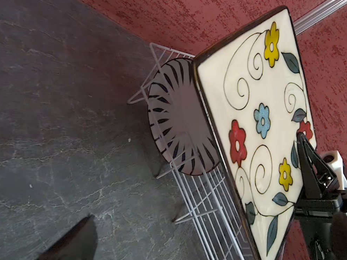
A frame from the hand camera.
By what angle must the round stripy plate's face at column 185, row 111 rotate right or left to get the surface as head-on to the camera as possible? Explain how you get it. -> Normal (right, down, forward): [-0.72, 0.23, -0.66]
Result: Turn it right by 44°.
